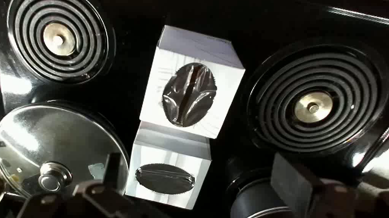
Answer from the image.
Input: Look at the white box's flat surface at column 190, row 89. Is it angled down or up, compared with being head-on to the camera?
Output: down
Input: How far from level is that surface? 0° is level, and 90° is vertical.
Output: 3 degrees
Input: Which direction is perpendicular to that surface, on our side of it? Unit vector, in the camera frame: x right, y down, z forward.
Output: (0.05, 0.48, -0.87)
